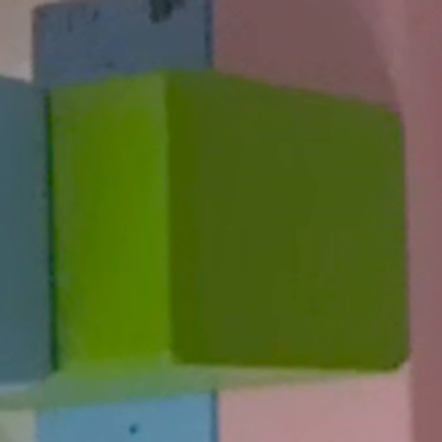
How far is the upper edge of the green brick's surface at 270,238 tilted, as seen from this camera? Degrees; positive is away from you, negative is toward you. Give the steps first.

Normal (right, down, forward): x=0.65, y=-0.10, z=-0.75
Result: 7

